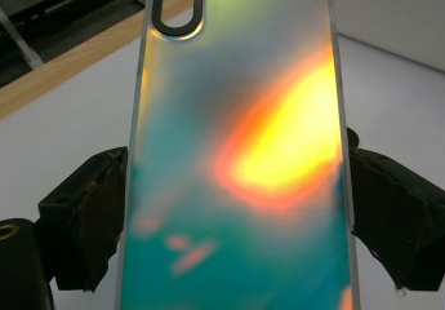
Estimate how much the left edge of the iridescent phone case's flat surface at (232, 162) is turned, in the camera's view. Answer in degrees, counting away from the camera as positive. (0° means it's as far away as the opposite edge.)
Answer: -5
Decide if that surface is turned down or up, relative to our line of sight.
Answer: up
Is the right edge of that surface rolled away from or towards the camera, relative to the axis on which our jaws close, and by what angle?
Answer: 0 deg
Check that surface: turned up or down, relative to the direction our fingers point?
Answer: up
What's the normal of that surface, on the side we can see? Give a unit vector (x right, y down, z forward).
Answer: (0.04, -0.22, -0.98)
